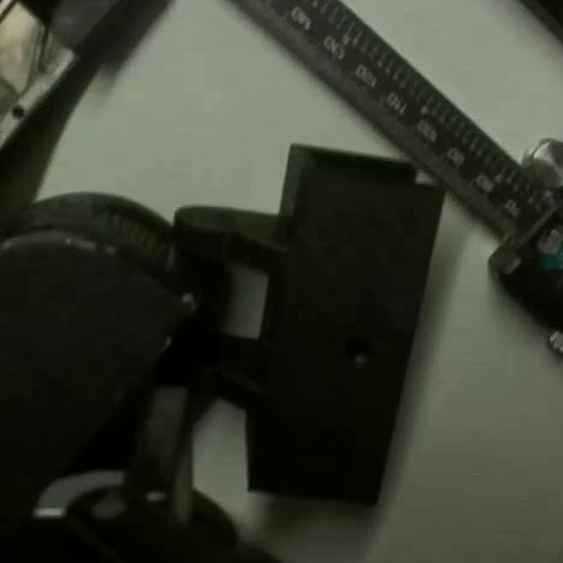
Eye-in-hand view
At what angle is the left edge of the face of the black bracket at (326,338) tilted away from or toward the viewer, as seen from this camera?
Toward by 6 degrees.
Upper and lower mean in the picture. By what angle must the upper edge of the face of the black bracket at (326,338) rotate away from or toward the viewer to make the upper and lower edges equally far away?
Turn it away from the viewer by 17 degrees.
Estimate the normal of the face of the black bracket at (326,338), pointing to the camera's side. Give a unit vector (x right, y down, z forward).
[0.05, 0.23, -0.97]
